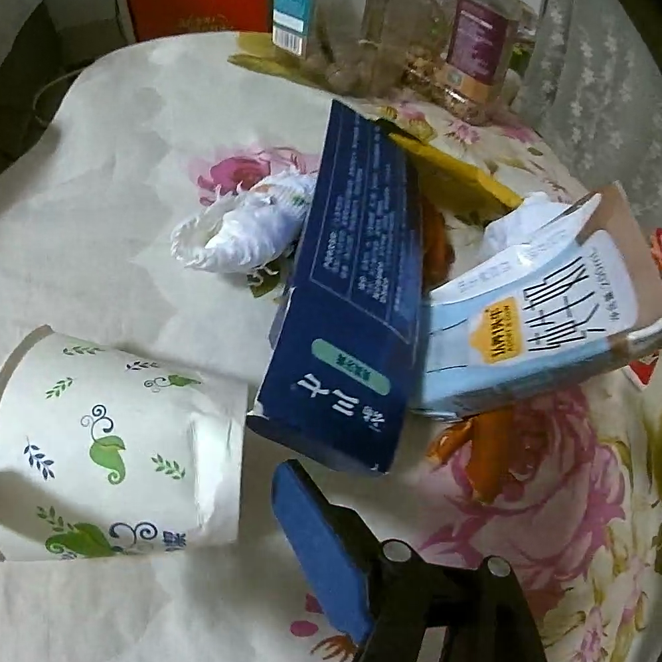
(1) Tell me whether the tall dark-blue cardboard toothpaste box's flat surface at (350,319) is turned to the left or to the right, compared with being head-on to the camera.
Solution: To the right.
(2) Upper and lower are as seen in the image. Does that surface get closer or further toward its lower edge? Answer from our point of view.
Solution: Closer.
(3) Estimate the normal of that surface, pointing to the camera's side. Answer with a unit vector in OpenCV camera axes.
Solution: (0.56, -0.26, -0.78)
